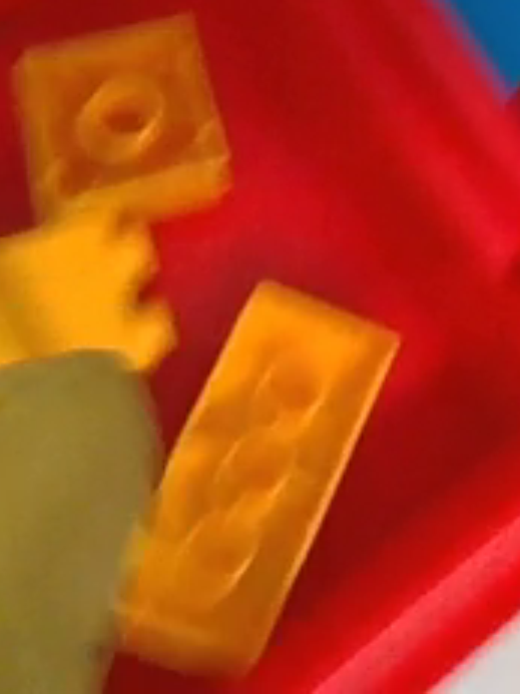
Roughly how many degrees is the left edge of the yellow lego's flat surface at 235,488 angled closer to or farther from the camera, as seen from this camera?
1° farther
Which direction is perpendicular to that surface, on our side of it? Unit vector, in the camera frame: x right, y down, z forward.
[0.00, -0.12, -0.99]
